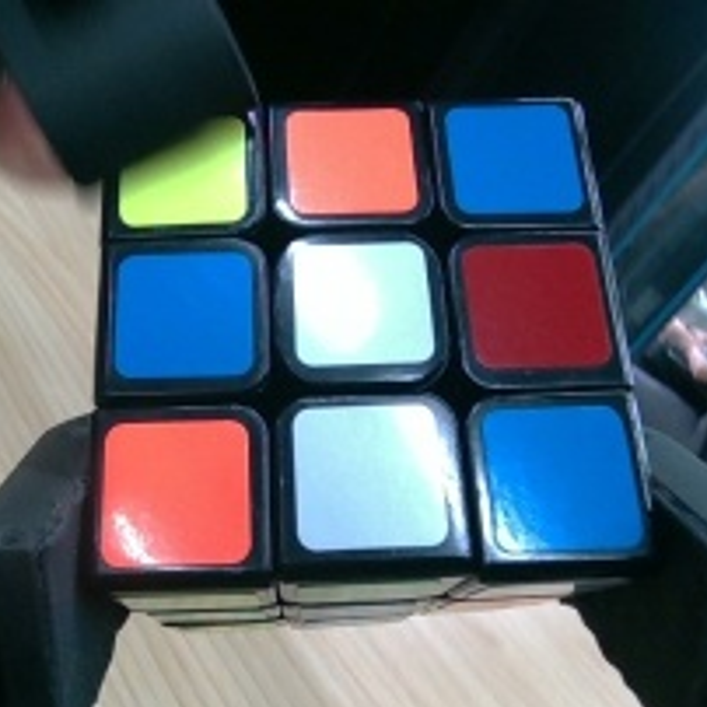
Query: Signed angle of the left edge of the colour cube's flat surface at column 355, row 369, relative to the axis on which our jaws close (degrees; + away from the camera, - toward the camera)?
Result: 0
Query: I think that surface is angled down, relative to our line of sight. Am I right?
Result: no
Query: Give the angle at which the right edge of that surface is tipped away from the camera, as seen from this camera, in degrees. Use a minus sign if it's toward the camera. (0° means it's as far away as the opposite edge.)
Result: 6
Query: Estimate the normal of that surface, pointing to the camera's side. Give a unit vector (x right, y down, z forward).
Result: [0.09, -0.38, -0.92]
